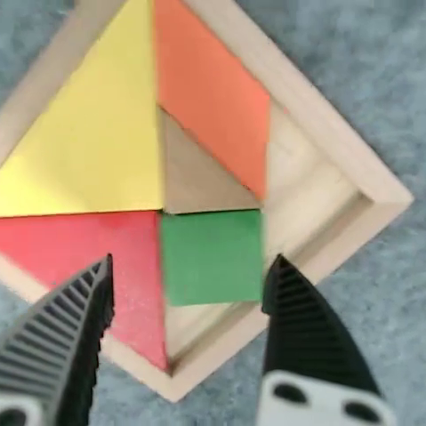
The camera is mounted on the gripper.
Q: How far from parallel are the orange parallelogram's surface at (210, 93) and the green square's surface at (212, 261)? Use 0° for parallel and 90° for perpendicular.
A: 3 degrees
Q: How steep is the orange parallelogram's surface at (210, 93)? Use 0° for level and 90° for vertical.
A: 1 degree
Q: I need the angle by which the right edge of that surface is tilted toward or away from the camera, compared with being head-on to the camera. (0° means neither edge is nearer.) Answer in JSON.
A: {"direction": "away", "degrees": 6}
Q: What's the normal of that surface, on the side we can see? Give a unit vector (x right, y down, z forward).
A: (0.12, 0.38, -0.92)
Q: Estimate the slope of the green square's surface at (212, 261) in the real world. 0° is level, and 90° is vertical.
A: 3 degrees
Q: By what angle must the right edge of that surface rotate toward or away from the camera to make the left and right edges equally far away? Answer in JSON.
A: {"turn": "toward", "degrees": 5}
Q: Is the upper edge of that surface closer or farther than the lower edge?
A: closer
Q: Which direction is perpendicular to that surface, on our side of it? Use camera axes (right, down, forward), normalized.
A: (0.09, 0.35, -0.93)
